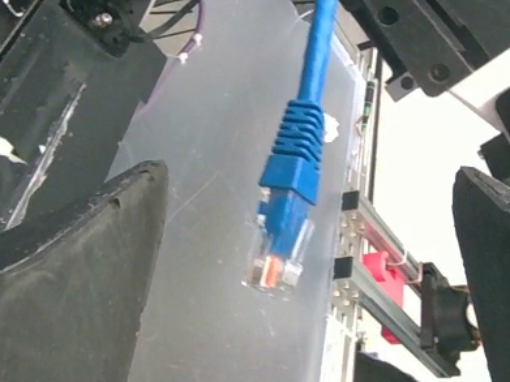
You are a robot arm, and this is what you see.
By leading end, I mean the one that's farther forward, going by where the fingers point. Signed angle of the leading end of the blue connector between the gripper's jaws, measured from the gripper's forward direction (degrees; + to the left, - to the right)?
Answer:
-8
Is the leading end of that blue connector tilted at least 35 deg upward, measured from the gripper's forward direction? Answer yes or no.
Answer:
No
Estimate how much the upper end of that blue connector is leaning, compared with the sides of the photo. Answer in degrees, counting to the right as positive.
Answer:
8
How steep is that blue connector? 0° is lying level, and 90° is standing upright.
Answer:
10 deg
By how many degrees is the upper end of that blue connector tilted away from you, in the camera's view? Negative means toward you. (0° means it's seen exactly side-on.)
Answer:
12
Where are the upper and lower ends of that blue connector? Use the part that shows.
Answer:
(304, 100) and (276, 291)
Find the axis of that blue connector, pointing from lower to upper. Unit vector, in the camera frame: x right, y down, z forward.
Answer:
[0.16, -0.97, 0.20]
